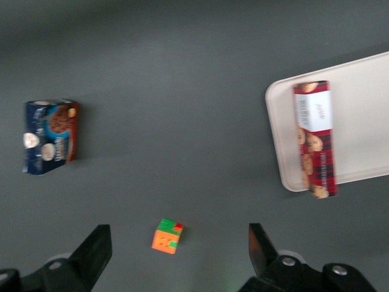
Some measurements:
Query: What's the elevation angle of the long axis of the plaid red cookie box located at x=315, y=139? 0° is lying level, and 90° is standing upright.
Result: 3 degrees
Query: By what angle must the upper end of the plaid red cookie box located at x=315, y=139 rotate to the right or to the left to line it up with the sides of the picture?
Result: turn it 5 degrees right
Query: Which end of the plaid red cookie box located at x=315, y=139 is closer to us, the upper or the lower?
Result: upper
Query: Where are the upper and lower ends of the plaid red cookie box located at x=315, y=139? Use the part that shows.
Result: x=310, y=81 and x=319, y=198
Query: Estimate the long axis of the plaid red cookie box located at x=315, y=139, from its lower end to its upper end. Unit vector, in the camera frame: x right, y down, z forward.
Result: x=-0.22, y=-0.94, z=-0.26
